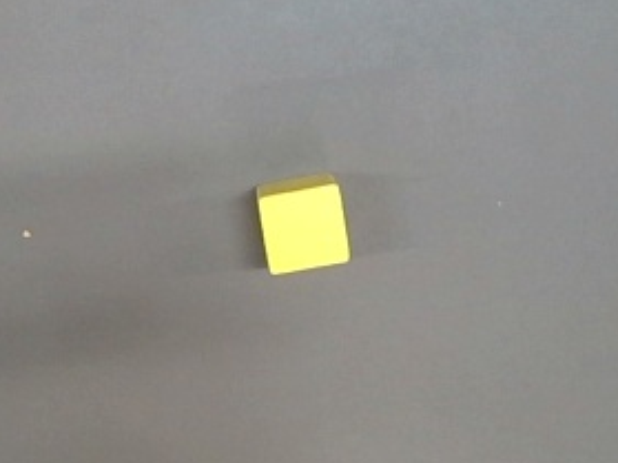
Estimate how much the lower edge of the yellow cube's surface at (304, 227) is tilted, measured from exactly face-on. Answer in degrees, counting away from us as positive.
17
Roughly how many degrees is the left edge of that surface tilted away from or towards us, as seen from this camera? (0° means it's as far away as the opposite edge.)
Towards by 3°
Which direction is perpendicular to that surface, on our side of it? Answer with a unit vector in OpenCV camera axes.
[0.06, 0.30, -0.95]
